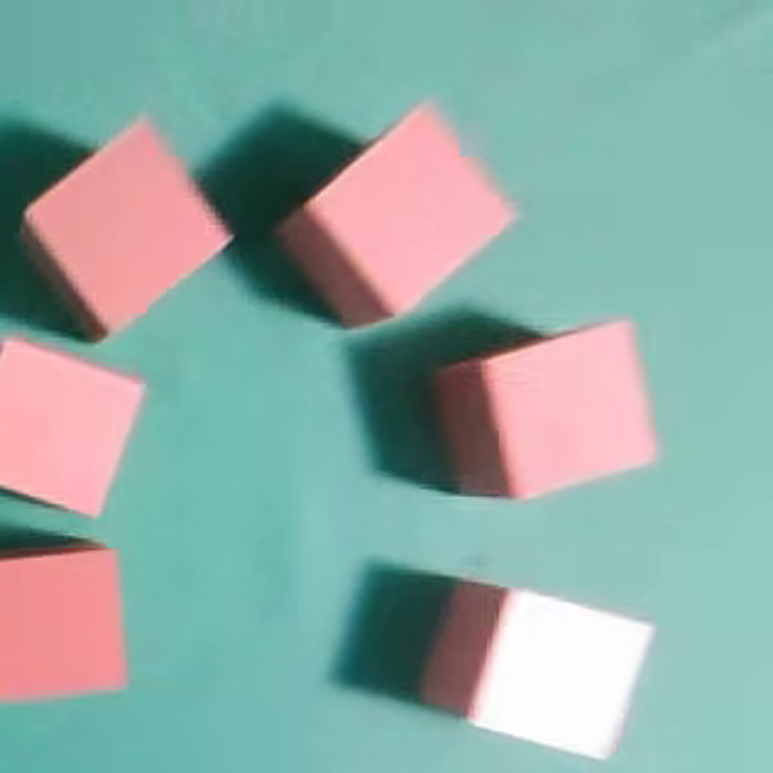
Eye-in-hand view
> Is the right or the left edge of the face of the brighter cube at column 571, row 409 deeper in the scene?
the right edge
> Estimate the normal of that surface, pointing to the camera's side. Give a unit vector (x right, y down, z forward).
x=0.30, y=-0.06, z=-0.95
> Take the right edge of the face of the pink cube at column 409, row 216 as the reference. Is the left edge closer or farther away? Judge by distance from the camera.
closer
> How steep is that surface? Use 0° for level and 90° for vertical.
1°
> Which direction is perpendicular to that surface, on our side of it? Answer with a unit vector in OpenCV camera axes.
x=0.33, y=-0.04, z=-0.94
